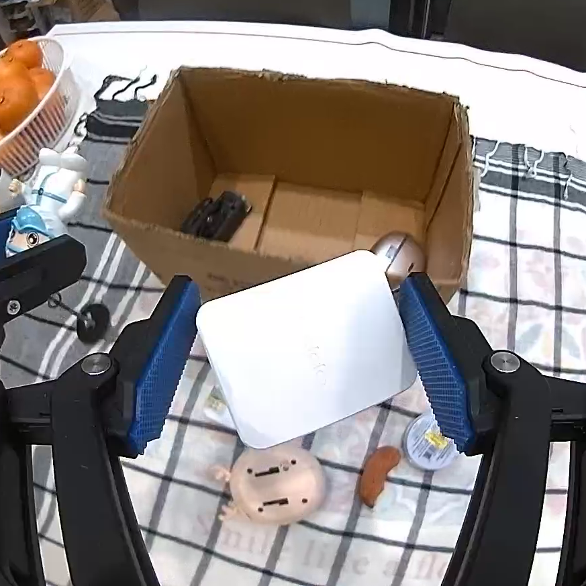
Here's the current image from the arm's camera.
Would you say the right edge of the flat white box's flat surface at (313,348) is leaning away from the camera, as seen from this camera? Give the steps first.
Normal (right, down, forward): (0.12, 0.05, -0.99)
Result: yes

